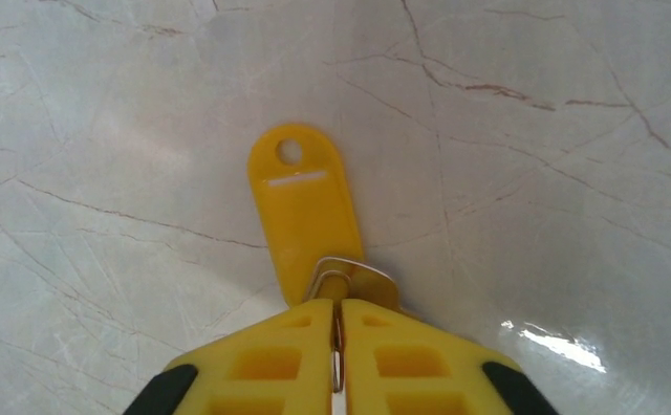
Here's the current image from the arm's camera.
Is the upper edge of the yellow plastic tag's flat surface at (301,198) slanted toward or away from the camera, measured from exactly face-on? Toward the camera
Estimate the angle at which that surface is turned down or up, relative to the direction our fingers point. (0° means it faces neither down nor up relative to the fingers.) 14 deg up
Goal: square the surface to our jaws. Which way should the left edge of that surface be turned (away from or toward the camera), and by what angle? Turn it 16 deg toward the camera
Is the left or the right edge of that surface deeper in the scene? The left edge
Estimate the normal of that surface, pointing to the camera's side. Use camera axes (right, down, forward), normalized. x=-0.27, y=0.30, z=-0.92
